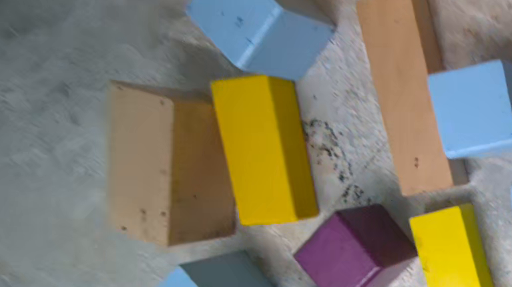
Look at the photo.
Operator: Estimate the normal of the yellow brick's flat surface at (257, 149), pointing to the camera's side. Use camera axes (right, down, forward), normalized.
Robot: x=-0.69, y=0.03, z=-0.73
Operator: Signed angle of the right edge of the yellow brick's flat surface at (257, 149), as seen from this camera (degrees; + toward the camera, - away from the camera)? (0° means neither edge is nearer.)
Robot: 43
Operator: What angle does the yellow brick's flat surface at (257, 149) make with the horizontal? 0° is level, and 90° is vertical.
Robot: 1°.
